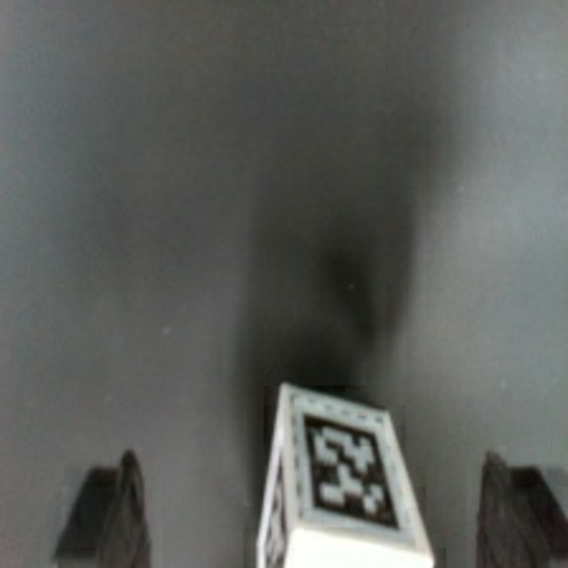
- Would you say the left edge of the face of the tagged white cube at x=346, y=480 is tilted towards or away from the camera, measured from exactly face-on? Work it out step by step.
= Normal (right, down, forward): x=0.21, y=-0.90, z=-0.38
Result: towards
